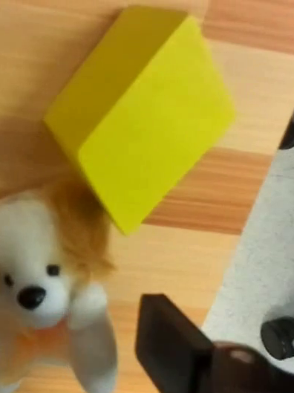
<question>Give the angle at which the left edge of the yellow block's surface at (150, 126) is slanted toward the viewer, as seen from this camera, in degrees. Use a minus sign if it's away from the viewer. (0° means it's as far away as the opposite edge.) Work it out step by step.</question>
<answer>Normal (right, down, forward): (0.41, 0.36, -0.84)
Result: 25</answer>
